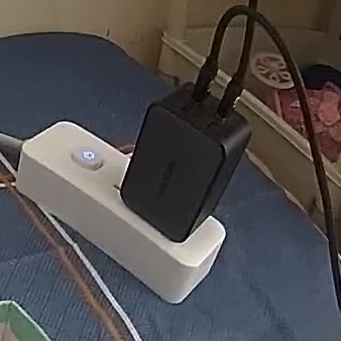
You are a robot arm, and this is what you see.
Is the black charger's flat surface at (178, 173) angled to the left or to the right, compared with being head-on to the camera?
Left.
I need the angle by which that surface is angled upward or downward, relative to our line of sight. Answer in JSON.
{"direction": "down", "degrees": 27}
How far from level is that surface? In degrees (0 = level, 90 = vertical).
90°.
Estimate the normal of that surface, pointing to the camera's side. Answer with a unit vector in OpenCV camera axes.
[-0.40, 0.41, -0.82]
